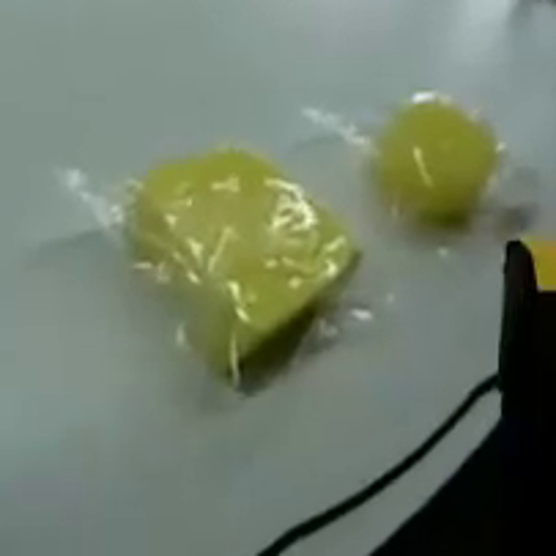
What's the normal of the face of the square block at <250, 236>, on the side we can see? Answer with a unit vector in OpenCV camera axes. (0.36, -0.48, -0.80)
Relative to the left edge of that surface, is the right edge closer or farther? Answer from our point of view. farther
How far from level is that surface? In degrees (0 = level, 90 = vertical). 5°
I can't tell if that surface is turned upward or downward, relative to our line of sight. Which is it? upward
